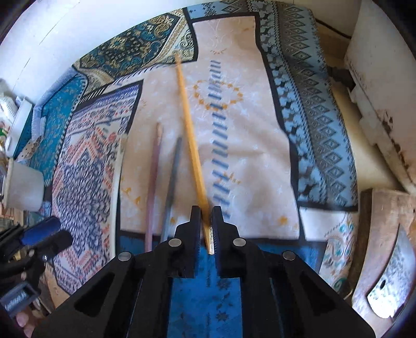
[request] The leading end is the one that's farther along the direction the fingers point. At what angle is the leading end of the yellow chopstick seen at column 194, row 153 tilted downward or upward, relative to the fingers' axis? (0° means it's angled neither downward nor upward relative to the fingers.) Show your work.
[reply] Ends: upper column 176, row 52; lower column 213, row 254
Axis, lower to upper (right, down, forward): x=-0.19, y=-0.93, z=0.30
Fingers: x=-0.03, y=-0.24, z=0.97
Result: 58 deg up
